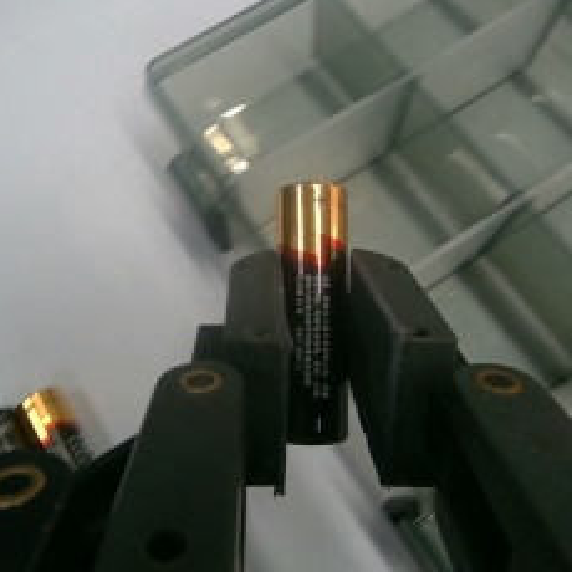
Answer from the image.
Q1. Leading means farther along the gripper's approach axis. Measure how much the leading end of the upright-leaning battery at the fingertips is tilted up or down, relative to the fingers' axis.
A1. Up by 74 degrees.

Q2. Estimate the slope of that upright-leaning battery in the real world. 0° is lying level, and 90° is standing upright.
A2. 20 degrees.

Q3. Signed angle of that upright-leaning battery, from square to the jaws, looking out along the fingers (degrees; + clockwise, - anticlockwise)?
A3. -3

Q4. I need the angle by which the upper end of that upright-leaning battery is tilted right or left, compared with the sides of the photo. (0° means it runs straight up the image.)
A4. Left by 2 degrees.

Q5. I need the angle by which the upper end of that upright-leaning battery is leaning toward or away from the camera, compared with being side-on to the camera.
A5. Toward by 6 degrees.

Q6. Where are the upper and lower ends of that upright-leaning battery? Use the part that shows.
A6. column 311, row 182 and column 321, row 443

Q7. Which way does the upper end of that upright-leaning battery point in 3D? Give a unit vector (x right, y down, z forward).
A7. x=-0.04, y=-1.00, z=-0.06

